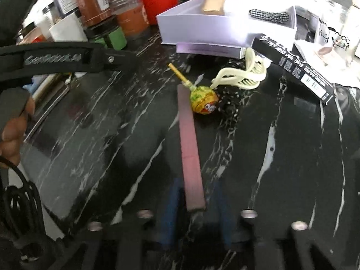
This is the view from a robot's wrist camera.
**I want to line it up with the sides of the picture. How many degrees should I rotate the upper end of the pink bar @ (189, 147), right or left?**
turn it 6° right

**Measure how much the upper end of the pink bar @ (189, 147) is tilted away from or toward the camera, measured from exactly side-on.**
34° away

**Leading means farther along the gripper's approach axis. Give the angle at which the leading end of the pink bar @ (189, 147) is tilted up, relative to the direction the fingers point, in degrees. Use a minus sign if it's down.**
43

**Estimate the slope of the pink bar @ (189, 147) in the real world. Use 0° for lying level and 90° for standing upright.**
1°

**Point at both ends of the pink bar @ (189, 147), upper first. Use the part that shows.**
(183, 84) and (195, 210)

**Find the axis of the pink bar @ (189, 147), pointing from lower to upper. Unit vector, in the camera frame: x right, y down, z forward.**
(-0.05, -0.83, 0.55)

